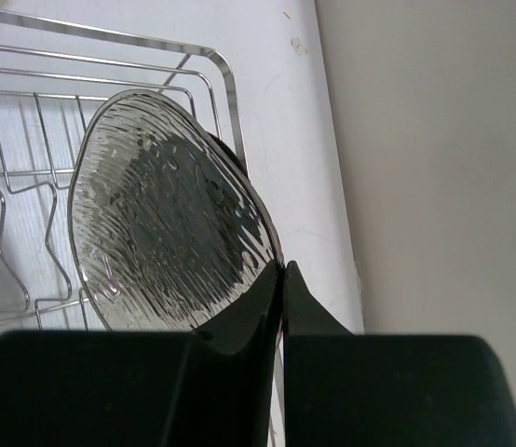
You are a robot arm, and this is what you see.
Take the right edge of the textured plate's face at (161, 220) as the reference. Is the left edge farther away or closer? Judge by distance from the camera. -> farther away
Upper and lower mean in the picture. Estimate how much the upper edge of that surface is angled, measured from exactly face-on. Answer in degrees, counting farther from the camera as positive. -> -11
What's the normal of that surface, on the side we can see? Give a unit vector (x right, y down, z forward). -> x=-0.52, y=0.14, z=-0.84
